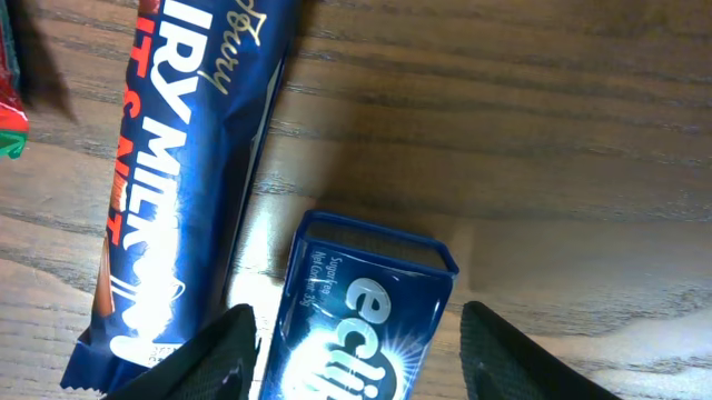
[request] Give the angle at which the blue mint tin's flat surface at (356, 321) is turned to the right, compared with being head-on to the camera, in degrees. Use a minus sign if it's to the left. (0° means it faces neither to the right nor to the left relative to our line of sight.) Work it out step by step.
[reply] Normal (right, down, forward): x=-0.05, y=0.27, z=-0.96
Result: -3
